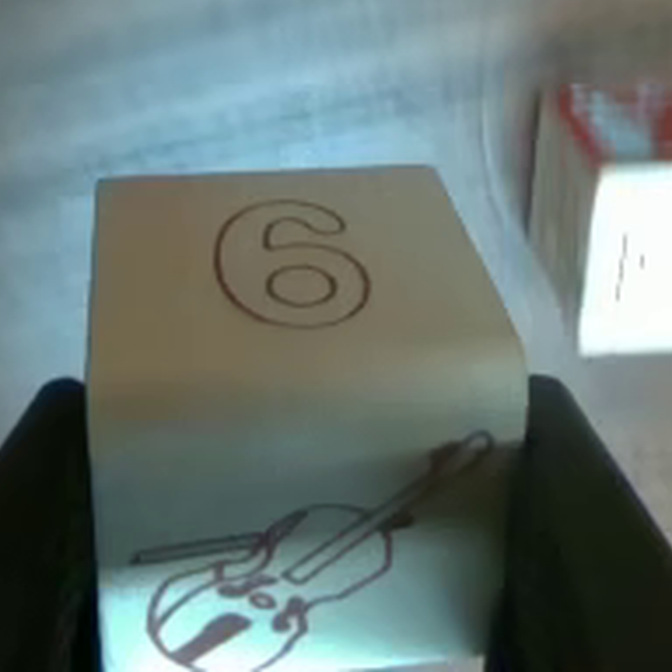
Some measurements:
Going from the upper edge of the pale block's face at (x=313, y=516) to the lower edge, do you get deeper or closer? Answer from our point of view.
Deeper

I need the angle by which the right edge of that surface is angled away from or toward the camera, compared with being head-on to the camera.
8 deg away

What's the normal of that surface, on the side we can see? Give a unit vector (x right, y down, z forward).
(0.14, 0.49, -0.86)

